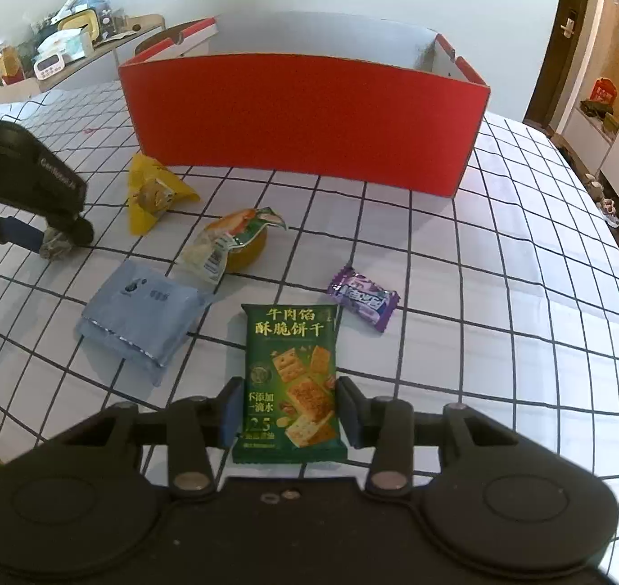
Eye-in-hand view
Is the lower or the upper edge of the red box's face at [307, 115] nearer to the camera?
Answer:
upper
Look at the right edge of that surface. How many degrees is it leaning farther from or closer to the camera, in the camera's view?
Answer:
11 degrees closer
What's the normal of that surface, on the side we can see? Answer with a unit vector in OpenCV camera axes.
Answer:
[-0.17, 0.86, -0.47]
